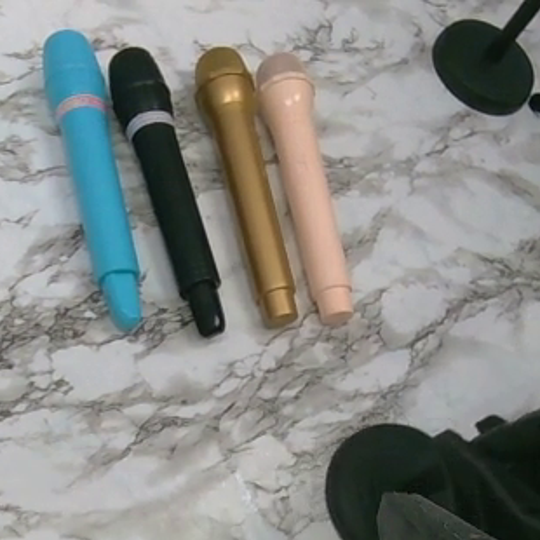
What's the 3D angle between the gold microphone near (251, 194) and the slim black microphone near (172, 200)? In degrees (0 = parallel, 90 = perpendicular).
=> 5°
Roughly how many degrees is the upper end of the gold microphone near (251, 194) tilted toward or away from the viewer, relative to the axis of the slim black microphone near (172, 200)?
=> 3° away
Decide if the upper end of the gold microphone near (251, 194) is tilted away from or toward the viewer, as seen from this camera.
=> Away
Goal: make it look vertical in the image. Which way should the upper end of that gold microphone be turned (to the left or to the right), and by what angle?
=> Turn it 14° right
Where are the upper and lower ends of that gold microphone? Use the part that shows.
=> (214, 47) and (284, 325)
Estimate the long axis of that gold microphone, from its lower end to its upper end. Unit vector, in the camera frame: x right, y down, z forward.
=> x=-0.23, y=-0.88, z=0.41
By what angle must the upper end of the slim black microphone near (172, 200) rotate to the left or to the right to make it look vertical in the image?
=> Turn it 17° right
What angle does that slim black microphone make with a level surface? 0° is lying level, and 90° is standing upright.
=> 3°
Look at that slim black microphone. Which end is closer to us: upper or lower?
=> Lower
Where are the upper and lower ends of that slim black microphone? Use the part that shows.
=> (124, 49) and (214, 335)
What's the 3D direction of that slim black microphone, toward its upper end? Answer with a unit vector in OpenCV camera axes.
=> x=-0.31, y=-0.88, z=0.36
